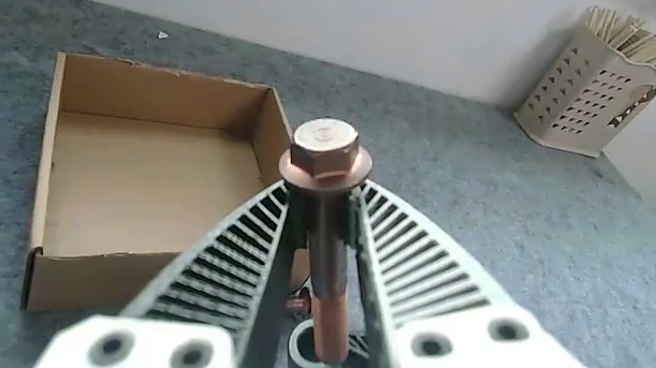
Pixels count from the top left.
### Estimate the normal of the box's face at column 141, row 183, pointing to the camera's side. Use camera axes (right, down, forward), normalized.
[0.43, -0.65, -0.63]

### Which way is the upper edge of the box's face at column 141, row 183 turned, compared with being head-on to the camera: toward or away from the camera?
Away.

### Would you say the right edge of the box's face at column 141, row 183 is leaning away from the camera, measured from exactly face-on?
Yes.

